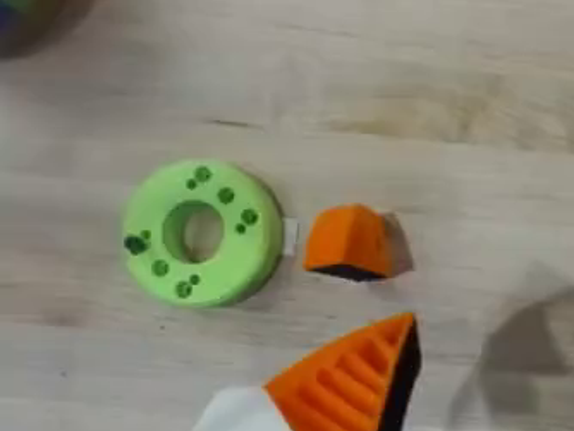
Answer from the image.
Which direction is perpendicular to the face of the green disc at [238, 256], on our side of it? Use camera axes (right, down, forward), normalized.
(-0.40, -0.17, -0.90)
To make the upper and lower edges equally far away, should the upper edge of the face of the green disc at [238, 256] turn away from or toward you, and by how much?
Turn it 7 deg toward me
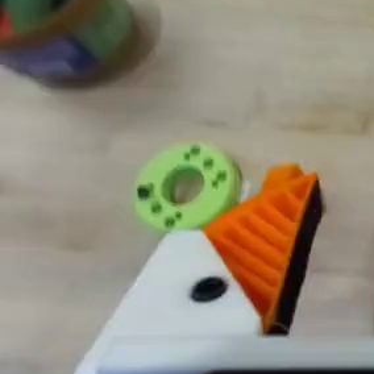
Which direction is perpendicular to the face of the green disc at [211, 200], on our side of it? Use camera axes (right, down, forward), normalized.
(-0.41, -0.34, -0.85)
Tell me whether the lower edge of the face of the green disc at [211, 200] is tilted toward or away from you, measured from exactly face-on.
Toward
